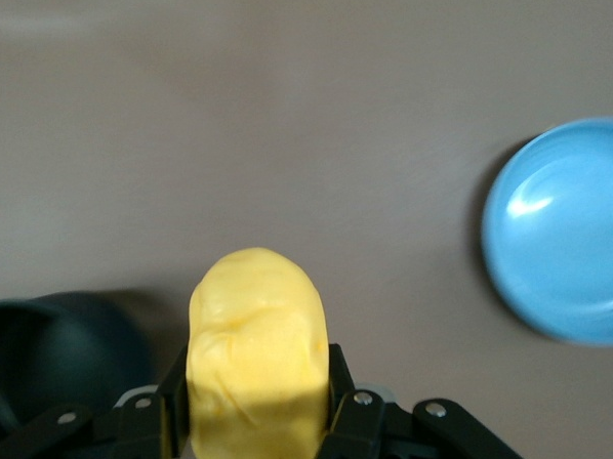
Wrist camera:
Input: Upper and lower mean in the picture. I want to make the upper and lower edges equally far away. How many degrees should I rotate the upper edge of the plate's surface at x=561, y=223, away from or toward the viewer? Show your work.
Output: Normal (right, down, forward): (0.03, -0.02, -1.00)
Result: turn it 2° toward the viewer
